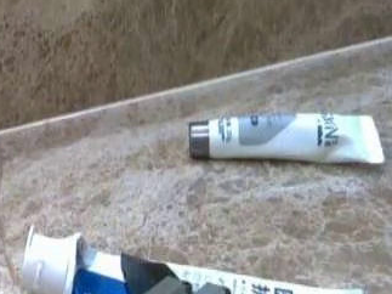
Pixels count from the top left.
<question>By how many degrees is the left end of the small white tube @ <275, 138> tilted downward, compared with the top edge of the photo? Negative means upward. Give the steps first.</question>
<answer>Ends: left <189, 138>; right <384, 137>
Result: 0</answer>
